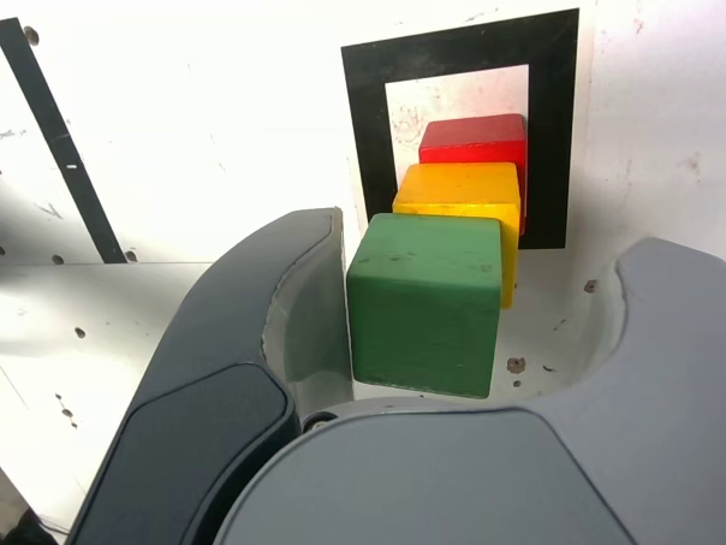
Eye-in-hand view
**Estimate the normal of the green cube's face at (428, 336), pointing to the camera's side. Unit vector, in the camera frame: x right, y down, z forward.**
(-0.17, 0.40, -0.90)

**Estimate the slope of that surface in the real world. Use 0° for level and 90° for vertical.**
8 degrees

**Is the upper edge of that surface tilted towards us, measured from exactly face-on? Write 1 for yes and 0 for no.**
1

